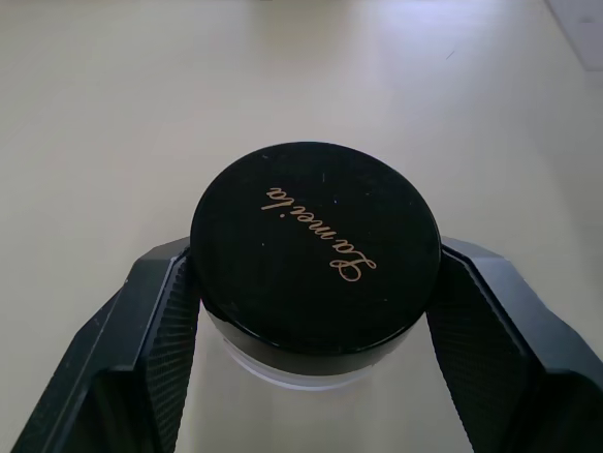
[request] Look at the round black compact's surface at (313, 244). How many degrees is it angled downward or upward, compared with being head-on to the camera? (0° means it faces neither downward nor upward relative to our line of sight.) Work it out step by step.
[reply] Normal (right, down, forward): (0.04, -0.53, -0.85)
Result: up by 30°
